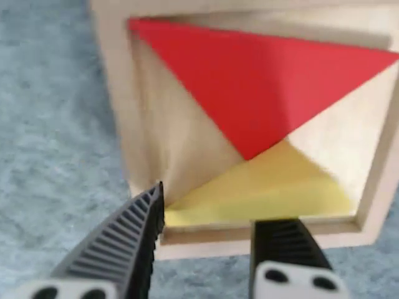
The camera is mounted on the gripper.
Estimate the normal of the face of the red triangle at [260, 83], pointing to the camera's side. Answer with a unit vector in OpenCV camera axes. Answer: x=-0.01, y=0.52, z=-0.86
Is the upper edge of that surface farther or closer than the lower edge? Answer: Closer.
